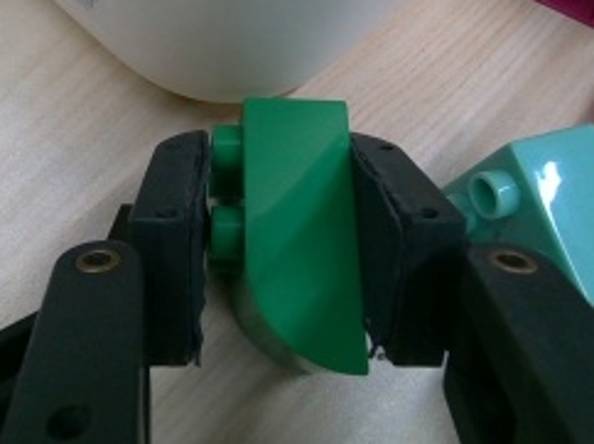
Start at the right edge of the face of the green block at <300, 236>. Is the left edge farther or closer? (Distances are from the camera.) Closer
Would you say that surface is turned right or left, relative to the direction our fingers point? Right
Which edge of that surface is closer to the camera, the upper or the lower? Lower
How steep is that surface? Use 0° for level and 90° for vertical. 3 degrees
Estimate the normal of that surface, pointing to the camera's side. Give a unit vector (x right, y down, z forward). [0.22, -0.29, -0.93]
